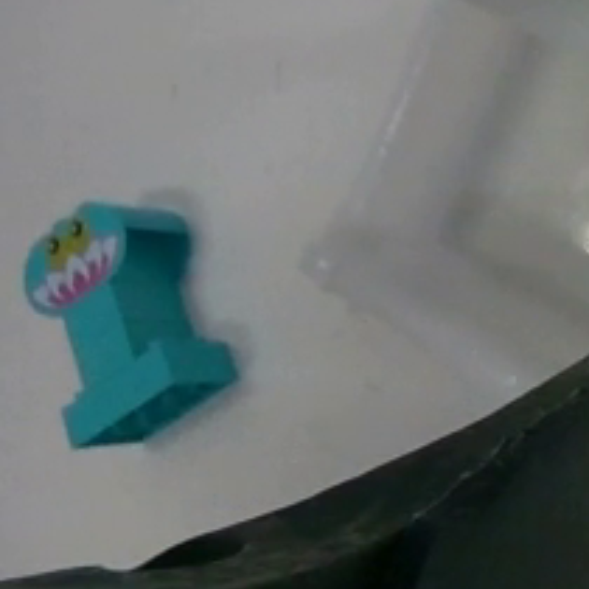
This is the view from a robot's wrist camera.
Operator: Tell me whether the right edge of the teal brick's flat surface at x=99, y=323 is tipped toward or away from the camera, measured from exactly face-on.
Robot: toward the camera
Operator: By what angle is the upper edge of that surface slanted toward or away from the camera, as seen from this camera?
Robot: 4° away from the camera
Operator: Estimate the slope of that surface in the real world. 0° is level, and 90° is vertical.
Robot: 2°
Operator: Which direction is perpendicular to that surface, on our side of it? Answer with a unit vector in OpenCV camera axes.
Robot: x=-0.72, y=-0.06, z=-0.70
